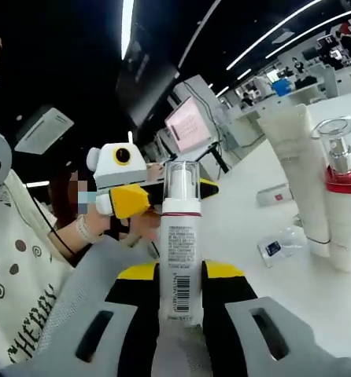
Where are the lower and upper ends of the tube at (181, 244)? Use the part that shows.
(180, 324) and (182, 161)
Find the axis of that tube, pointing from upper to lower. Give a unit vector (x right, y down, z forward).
(-0.02, 0.95, -0.32)
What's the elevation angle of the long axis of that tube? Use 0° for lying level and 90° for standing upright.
42 degrees.
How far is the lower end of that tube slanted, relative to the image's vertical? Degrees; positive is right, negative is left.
-1
